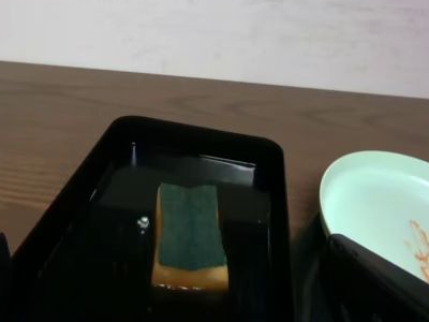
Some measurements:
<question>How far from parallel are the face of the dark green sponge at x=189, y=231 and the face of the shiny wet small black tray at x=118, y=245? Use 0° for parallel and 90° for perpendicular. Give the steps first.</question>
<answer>Normal (right, down, forward): [0.14, -0.77, -0.62]
Other normal: [0.14, -0.80, -0.59]
Result: 2 degrees</answer>
